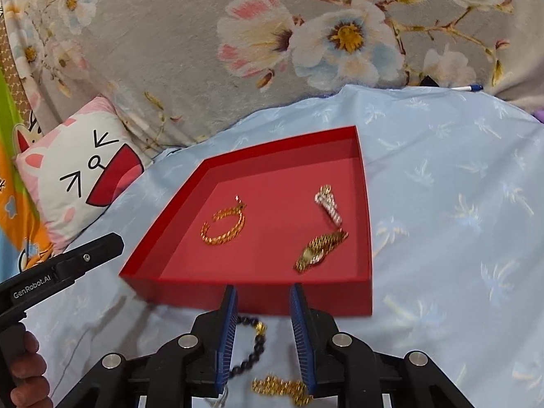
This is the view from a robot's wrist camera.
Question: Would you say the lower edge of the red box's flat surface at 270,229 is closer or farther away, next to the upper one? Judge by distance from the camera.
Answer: Closer

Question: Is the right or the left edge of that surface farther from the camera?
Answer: Left

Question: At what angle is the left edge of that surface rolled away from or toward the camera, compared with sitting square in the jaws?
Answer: Away by 21 deg

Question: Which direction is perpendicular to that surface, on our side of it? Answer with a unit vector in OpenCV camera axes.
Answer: x=-0.33, y=-0.77, z=-0.55

